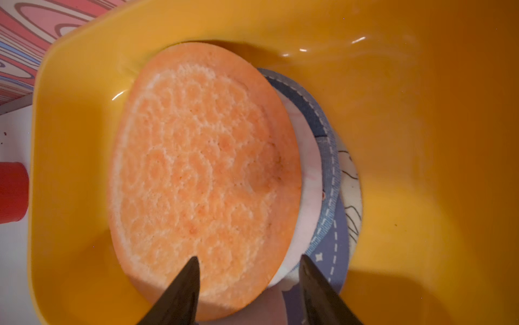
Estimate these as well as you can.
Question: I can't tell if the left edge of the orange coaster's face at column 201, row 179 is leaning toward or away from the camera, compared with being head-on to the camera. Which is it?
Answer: Away.

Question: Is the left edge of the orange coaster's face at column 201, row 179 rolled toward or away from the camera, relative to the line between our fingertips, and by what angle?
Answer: 22 degrees away.

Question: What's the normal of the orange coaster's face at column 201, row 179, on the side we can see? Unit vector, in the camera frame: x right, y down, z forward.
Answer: [-0.34, -0.02, -0.94]

